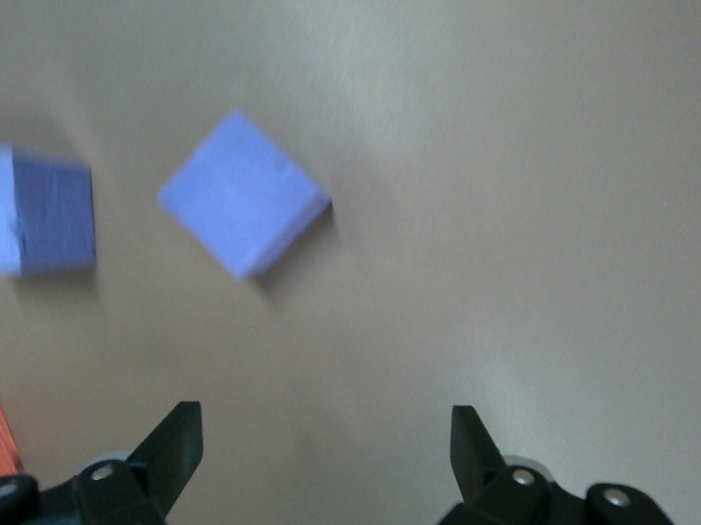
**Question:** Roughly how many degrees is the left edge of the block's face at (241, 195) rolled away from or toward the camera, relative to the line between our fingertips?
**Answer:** away by 2°

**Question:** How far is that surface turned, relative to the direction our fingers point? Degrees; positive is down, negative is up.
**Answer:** 1

